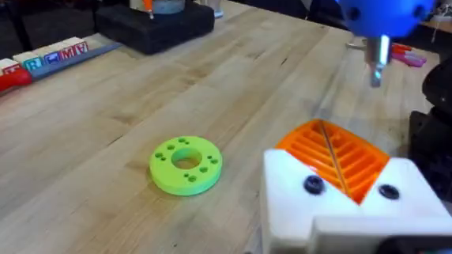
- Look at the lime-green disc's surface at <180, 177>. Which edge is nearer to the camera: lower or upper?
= lower
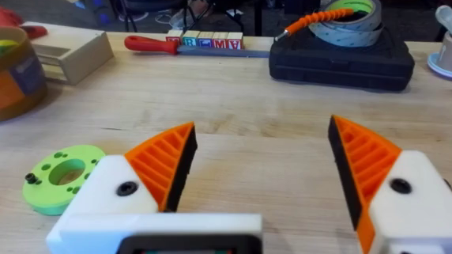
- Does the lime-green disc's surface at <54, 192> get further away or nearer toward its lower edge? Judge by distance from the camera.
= nearer
